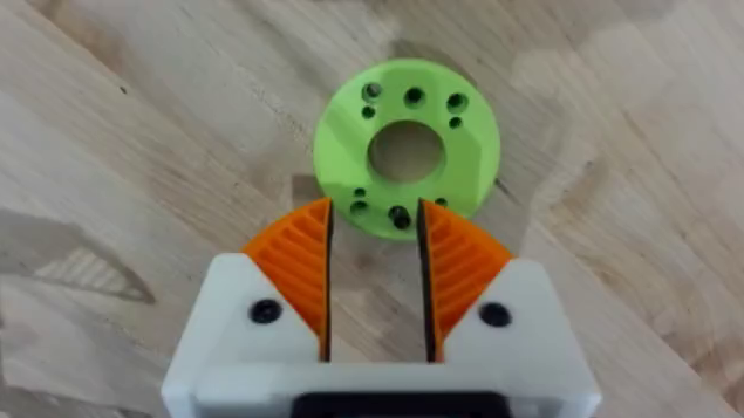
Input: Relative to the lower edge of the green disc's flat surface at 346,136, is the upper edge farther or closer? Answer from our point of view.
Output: closer
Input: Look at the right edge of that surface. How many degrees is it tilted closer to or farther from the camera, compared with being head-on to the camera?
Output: 6 deg closer to the camera
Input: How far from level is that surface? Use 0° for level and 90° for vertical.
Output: 1 deg
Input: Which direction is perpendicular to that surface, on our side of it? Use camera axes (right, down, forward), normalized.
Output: x=-0.04, y=0.37, z=-0.93
